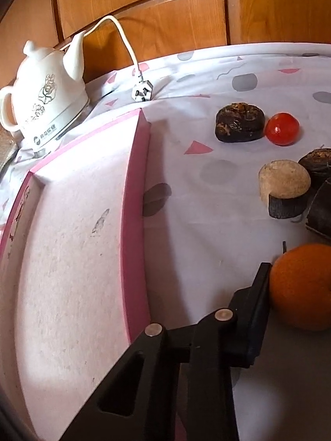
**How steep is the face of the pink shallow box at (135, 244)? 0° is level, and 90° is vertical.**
89°

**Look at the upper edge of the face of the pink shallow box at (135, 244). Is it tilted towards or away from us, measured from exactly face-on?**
away

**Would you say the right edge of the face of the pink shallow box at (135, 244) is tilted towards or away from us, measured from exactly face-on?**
away

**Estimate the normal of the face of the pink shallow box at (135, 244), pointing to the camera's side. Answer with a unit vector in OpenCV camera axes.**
(0.93, -0.27, -0.24)

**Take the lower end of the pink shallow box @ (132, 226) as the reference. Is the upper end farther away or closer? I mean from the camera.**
farther away

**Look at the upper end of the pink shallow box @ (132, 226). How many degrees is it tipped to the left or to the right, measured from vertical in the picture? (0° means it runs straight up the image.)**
right by 1°

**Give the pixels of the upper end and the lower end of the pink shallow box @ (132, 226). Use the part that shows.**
(148, 111) and (142, 342)

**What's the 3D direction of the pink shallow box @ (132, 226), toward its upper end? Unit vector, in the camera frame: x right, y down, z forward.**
(-0.06, -0.76, 0.65)

